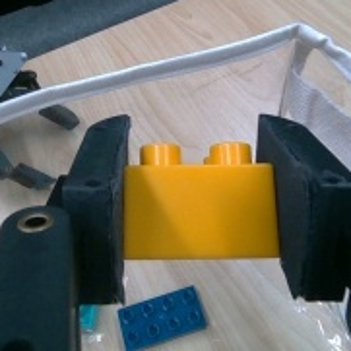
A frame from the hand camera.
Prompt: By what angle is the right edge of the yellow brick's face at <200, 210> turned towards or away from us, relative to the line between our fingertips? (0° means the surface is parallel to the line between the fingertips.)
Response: 0°.

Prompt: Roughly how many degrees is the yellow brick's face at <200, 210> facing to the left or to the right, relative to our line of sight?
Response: 6° to the right.

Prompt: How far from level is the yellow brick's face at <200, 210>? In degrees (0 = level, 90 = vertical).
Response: 29°.

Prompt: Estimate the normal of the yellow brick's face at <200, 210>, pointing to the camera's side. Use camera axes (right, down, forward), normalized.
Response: x=0.04, y=-0.04, z=-1.00

